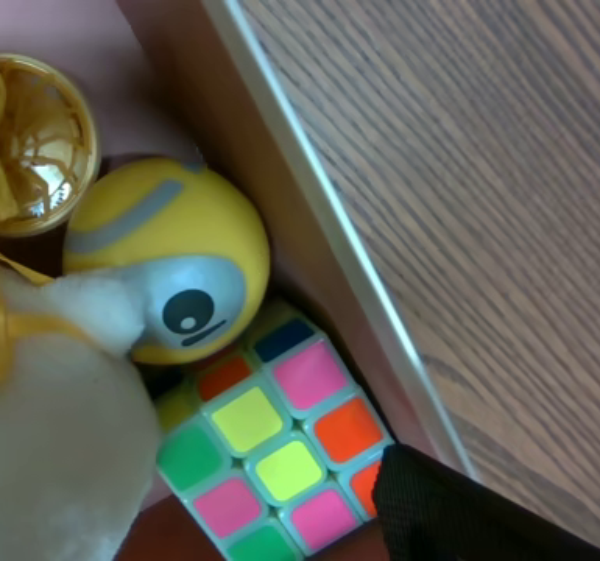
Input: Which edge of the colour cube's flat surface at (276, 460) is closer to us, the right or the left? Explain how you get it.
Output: Normal (right, down, forward): x=0.32, y=0.19, z=-0.93
Result: left
